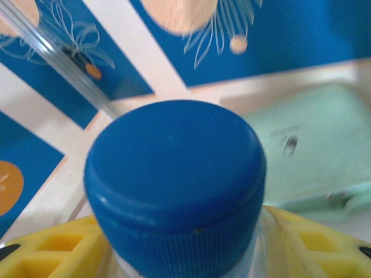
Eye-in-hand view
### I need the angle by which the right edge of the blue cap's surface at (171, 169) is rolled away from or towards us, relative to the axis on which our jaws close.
2° towards

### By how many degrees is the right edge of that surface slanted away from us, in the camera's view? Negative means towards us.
-5

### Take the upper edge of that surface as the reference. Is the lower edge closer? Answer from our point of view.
yes

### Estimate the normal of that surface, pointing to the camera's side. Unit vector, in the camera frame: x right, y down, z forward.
x=-0.03, y=-0.72, z=-0.69

